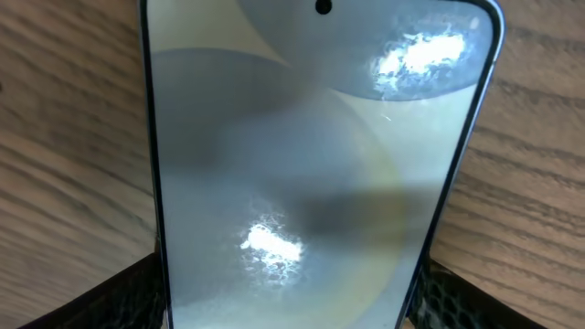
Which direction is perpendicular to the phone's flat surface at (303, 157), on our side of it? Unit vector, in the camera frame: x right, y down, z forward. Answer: [-0.01, 0.35, -0.94]
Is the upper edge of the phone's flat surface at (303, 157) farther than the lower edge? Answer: nope
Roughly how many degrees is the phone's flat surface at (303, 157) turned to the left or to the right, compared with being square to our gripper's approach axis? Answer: 0 degrees
